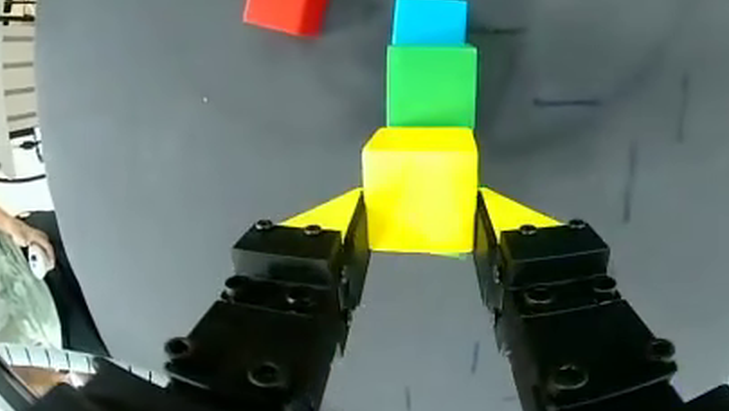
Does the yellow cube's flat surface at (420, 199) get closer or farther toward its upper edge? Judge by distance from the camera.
Closer
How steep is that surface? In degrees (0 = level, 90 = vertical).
5°
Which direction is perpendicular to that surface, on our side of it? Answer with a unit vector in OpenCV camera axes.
x=-0.26, y=0.34, z=-0.91
